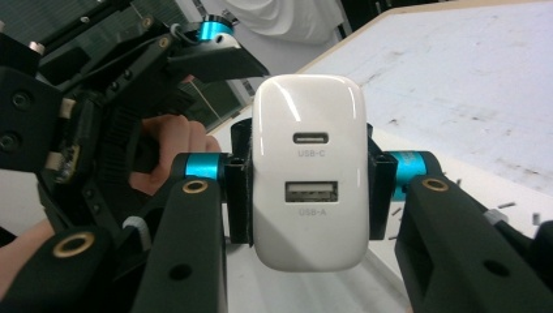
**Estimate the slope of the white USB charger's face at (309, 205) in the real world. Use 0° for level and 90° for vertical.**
57 deg

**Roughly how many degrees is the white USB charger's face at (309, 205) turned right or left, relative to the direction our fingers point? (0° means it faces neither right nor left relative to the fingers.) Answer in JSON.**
{"direction": "left", "degrees": 4}

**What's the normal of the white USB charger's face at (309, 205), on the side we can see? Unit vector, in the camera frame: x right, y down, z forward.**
x=-0.06, y=-0.04, z=-1.00

